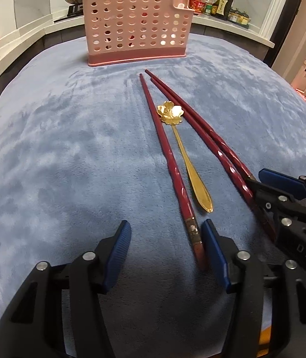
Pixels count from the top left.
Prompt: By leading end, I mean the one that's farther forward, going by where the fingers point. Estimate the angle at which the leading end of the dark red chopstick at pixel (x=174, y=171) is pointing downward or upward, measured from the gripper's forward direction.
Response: Up by 49 degrees.

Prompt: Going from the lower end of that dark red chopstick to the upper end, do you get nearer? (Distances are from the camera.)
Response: No.

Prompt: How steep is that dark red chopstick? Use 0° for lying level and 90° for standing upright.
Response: 0 degrees.

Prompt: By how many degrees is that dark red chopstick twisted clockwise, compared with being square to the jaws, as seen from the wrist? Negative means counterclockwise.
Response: -20

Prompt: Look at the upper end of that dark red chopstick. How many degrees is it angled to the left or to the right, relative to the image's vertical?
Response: Left by 18 degrees.

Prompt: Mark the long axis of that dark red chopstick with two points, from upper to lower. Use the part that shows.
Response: (x=140, y=73) and (x=205, y=269)

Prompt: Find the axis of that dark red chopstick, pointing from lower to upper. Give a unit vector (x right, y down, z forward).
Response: [-0.23, -0.87, 0.44]

